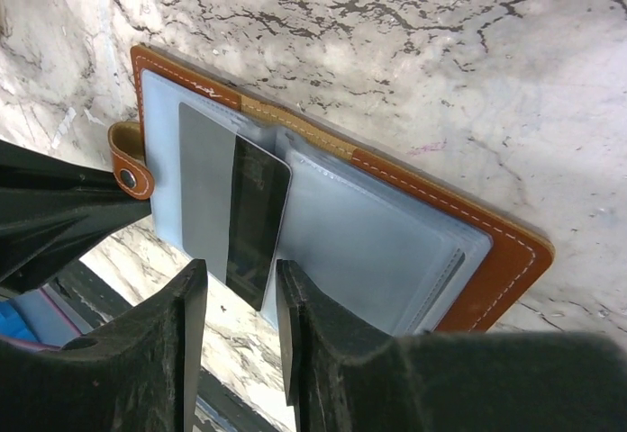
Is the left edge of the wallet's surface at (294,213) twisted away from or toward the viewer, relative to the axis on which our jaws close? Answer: away from the viewer
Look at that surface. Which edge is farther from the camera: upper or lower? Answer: the lower edge
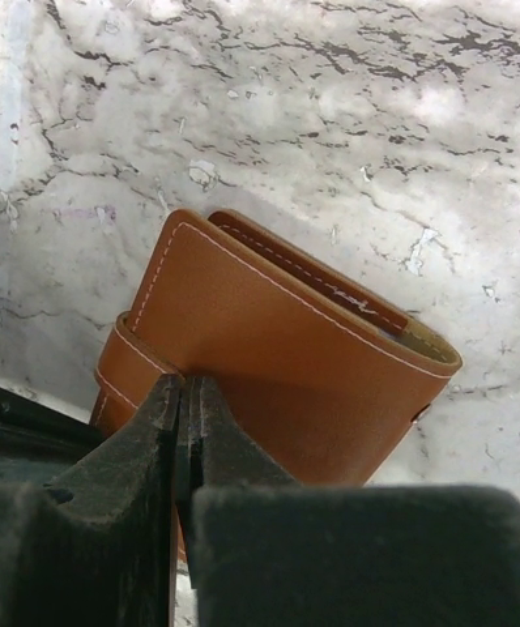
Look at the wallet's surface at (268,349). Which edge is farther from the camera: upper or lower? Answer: the lower edge
